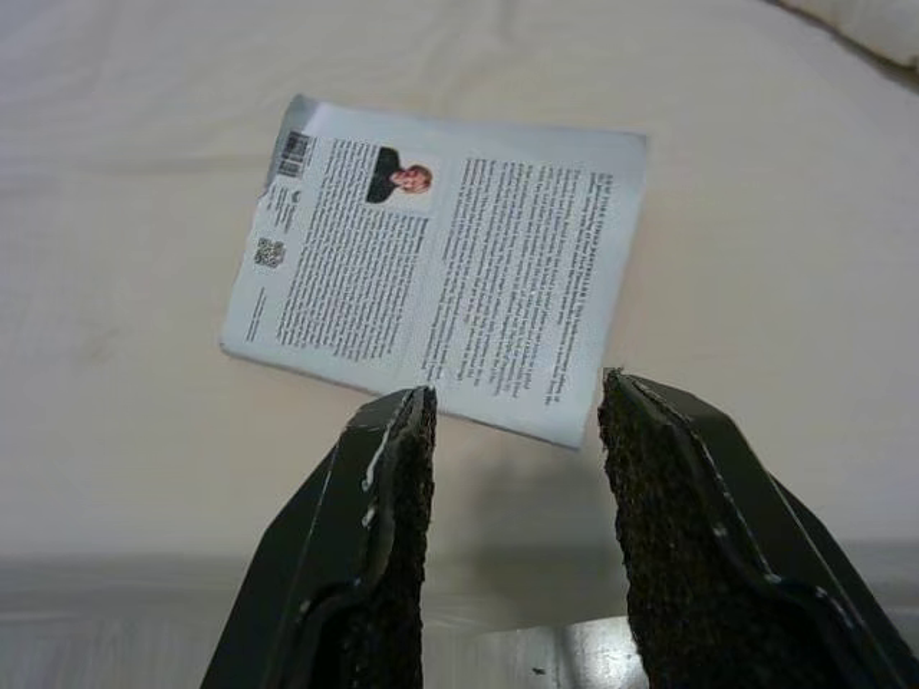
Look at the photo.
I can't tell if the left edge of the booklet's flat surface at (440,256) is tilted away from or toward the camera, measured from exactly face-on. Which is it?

away

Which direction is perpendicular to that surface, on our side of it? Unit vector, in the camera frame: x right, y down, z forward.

[-0.39, 0.05, -0.92]

